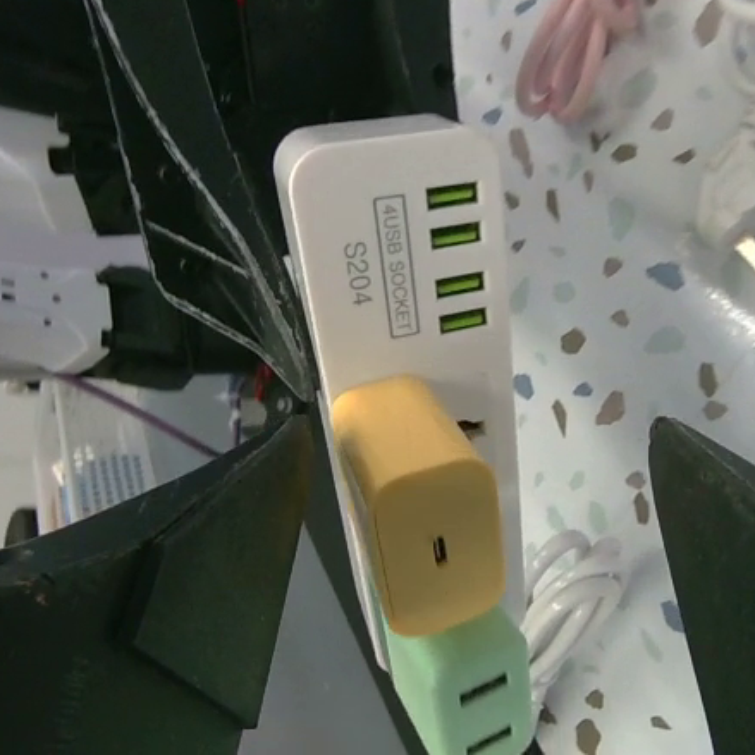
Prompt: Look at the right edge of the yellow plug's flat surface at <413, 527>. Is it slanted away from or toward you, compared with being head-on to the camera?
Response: Away from me

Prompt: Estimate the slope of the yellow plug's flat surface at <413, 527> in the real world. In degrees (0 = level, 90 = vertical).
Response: 71°

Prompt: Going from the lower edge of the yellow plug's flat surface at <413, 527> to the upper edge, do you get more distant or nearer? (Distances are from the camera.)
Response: Nearer

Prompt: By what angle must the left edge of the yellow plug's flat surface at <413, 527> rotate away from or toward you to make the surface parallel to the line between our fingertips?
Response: Turn it 20° away from me

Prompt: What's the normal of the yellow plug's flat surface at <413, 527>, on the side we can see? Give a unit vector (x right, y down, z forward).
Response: [0.20, 0.36, -0.91]

